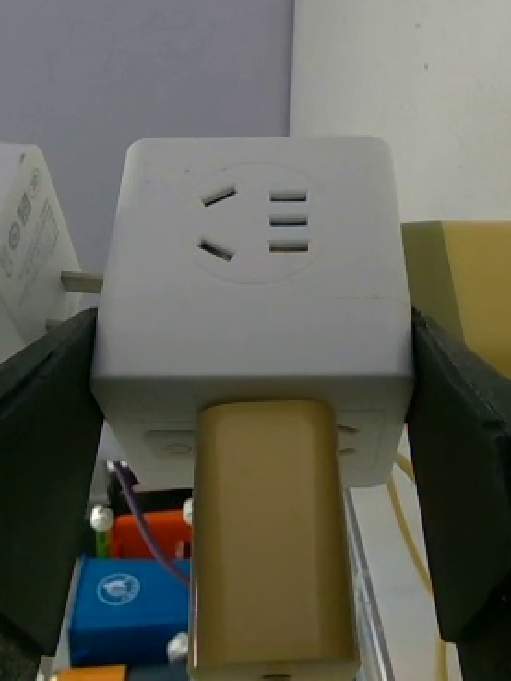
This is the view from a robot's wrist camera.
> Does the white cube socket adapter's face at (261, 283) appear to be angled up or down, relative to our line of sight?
Up.
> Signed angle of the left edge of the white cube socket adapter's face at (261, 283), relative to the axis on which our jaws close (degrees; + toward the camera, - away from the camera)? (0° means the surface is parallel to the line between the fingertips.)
2
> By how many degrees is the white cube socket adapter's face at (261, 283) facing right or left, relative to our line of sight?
0 deg.
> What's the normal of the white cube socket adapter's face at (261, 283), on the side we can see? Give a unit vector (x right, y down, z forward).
(-0.01, -0.47, -0.88)
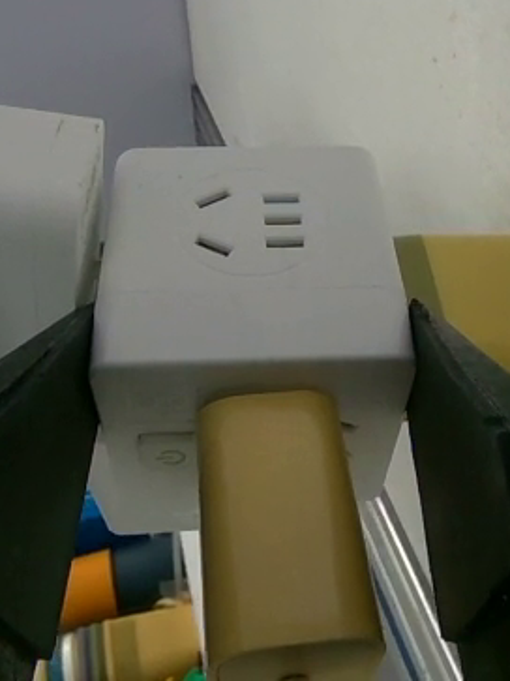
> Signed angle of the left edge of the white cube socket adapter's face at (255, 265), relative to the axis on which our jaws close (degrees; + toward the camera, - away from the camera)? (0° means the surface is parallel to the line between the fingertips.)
4
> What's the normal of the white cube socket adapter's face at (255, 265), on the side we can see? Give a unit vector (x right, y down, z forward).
(0.03, -0.57, -0.82)
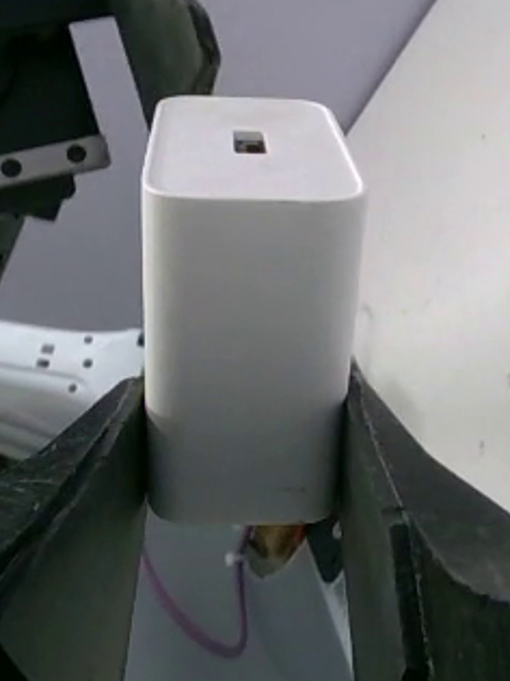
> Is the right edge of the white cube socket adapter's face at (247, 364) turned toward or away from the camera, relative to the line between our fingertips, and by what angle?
Away from the camera by 4 deg.
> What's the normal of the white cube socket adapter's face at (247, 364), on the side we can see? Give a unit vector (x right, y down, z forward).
(0.04, 0.47, -0.88)
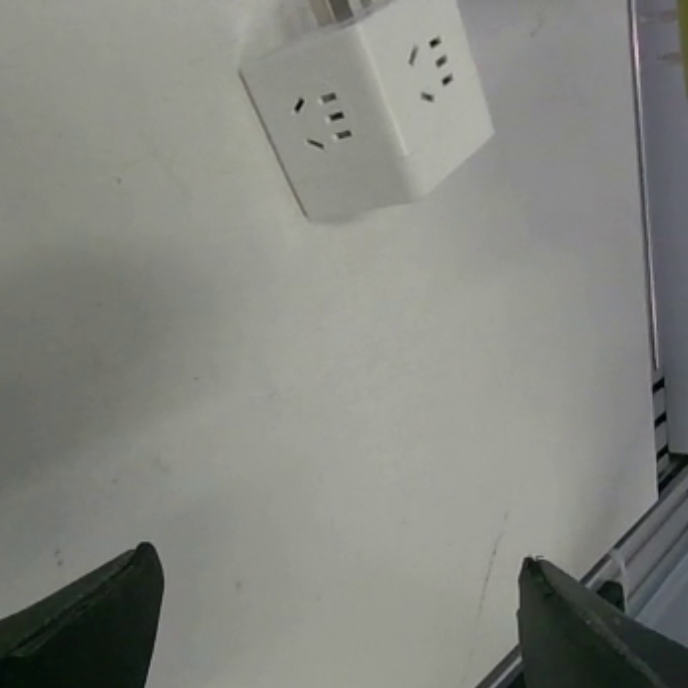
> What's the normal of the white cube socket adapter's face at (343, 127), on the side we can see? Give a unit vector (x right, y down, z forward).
(-0.56, 0.56, -0.61)
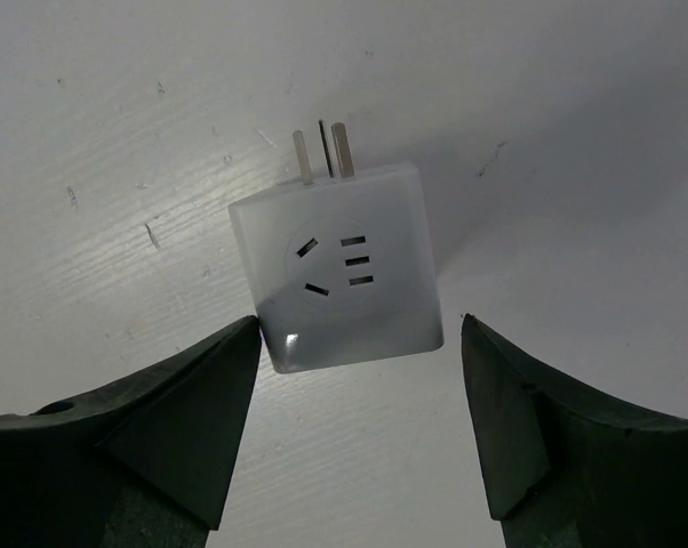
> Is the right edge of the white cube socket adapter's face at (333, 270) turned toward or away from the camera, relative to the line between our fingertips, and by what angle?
0 deg.
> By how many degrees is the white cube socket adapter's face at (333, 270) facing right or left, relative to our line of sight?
Left by 6 deg.
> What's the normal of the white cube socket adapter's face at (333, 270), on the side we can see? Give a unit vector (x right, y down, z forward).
(-0.08, 0.28, -0.96)
